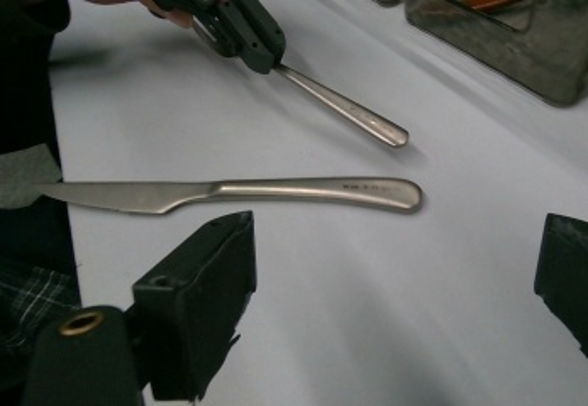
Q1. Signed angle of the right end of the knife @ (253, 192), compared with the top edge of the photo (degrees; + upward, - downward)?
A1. 2

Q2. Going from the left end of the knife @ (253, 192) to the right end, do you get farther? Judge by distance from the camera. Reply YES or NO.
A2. NO

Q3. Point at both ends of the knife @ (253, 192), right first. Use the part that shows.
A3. (421, 186) and (36, 199)

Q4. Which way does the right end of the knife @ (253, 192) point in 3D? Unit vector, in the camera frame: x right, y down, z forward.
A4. (0.94, -0.03, -0.33)

